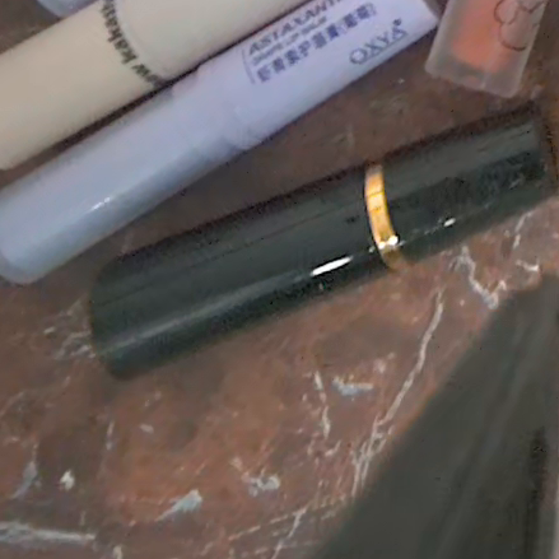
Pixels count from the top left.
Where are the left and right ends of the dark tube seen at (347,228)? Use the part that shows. (92,339) and (547,140)
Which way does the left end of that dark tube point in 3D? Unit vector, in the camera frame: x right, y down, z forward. (-0.88, 0.30, 0.37)
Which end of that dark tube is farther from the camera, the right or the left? Left.
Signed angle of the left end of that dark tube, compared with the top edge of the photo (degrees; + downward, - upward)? 24
